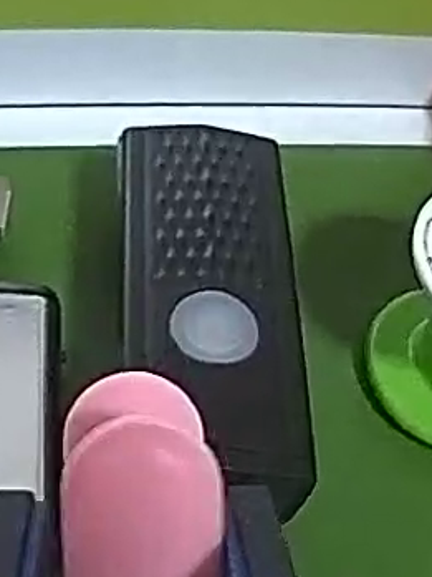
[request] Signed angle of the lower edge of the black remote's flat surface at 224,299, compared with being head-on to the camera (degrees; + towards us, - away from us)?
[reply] 38
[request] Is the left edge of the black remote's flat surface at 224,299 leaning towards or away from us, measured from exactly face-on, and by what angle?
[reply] Towards by 14°.
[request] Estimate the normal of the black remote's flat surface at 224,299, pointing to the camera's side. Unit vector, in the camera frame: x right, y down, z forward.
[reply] (0.19, -0.61, -0.77)
